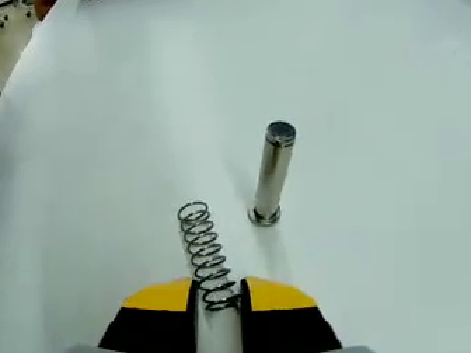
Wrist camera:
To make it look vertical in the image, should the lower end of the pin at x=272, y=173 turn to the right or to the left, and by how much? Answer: Turn it 11 degrees right
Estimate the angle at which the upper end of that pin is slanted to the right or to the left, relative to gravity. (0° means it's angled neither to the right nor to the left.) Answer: 0 degrees
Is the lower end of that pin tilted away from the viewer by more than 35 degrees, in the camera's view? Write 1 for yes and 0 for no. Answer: 1
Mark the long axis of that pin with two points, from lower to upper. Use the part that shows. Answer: x=261, y=224 and x=282, y=121
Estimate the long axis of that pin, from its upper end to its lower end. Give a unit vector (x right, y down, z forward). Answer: (-0.03, 0.62, 0.78)
